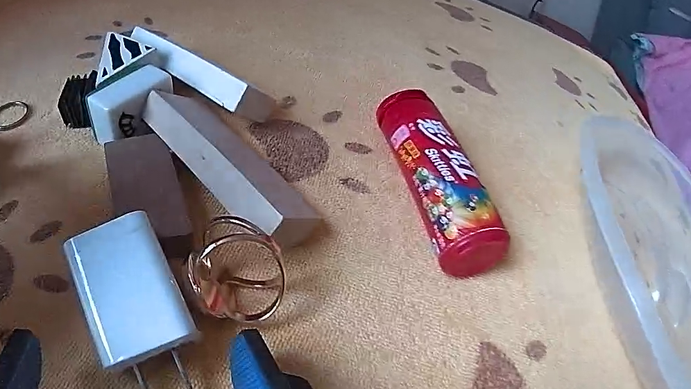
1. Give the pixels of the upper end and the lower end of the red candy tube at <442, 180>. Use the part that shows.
<393, 93> and <481, 272>
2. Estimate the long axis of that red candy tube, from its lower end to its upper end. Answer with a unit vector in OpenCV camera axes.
x=-0.26, y=-0.75, z=0.61
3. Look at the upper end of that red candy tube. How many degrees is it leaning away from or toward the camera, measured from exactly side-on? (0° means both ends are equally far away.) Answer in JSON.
{"direction": "away", "degrees": 36}
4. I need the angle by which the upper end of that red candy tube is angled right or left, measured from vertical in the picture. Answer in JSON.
{"direction": "left", "degrees": 26}
